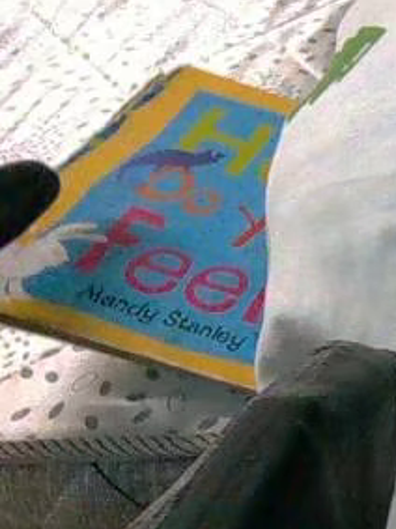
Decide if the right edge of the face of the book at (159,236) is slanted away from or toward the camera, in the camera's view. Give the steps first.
Normal (right, down, forward): x=-0.30, y=-0.59, z=-0.75
Result: Toward.
